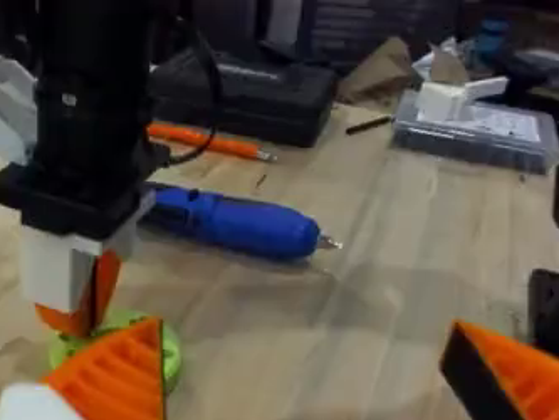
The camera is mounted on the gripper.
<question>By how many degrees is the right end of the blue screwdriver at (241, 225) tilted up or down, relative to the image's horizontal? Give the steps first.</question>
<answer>Ends: right (340, 249); left (145, 202)
Result: 13° down</answer>
